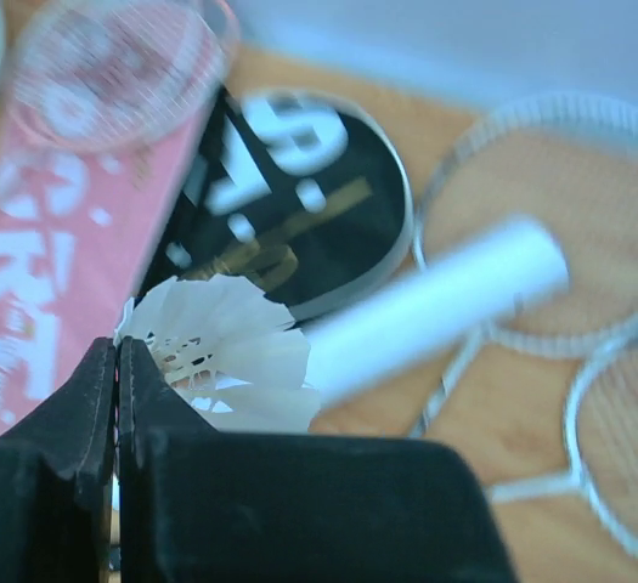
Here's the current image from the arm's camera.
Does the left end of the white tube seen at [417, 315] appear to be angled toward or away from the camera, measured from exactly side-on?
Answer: toward the camera
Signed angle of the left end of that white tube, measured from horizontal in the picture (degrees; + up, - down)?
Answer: -27
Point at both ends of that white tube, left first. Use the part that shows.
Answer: [302, 375] and [558, 243]
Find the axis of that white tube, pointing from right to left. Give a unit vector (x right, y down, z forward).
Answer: (-0.85, 0.49, -0.17)
